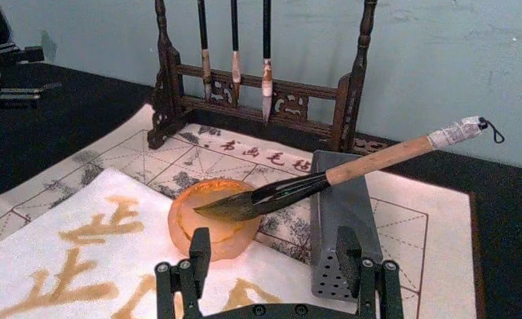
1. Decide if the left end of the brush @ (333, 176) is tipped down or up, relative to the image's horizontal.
Down.
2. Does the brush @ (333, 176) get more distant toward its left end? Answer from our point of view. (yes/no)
Yes.
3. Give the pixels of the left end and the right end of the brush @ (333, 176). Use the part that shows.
(198, 222) and (489, 122)
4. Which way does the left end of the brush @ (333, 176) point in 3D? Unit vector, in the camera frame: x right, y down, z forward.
(-0.86, 0.34, 0.37)
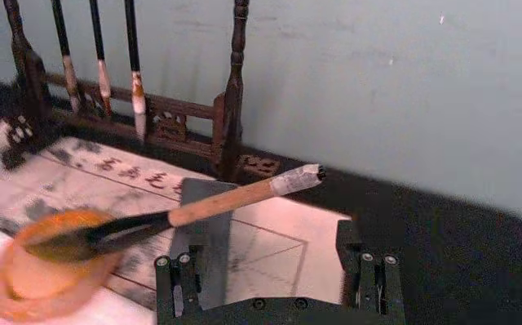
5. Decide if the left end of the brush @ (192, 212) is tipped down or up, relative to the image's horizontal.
Down.
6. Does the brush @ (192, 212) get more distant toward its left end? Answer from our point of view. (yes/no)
Yes.
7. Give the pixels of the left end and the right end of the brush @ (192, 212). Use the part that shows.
(27, 263) and (324, 171)
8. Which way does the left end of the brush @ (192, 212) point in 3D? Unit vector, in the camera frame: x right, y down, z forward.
(-0.91, 0.31, 0.27)
